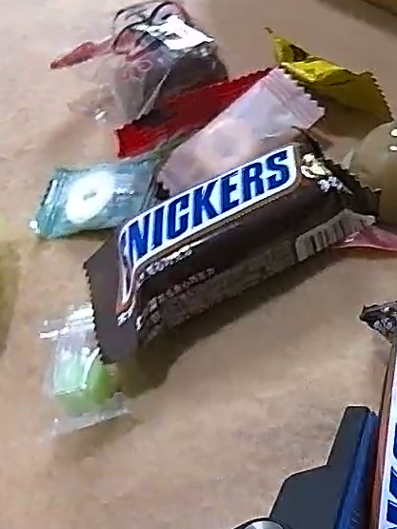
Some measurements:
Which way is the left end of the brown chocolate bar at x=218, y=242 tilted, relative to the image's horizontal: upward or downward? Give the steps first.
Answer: Ends: left x=81, y=317; right x=359, y=172
Result: downward
